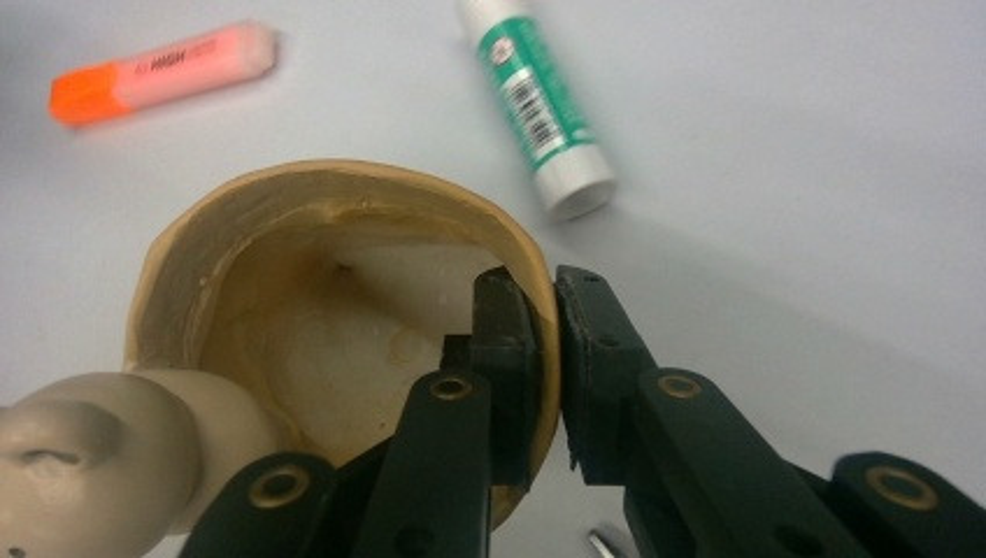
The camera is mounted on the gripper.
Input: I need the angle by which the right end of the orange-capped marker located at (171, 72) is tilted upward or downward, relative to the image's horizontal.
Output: upward by 16 degrees
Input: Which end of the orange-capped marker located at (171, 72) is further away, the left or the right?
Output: the left end
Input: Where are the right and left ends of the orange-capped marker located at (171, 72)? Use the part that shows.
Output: (277, 41) and (47, 107)
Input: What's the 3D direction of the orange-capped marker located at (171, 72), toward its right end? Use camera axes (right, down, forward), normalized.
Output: x=0.96, y=-0.14, z=-0.23
